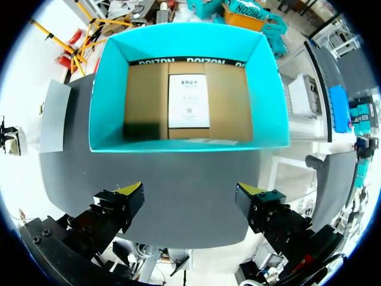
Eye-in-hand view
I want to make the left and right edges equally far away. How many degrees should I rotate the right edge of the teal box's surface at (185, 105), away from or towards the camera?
Turn it away from the camera by 2 deg

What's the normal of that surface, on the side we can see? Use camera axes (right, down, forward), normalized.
(0.01, 0.04, -1.00)

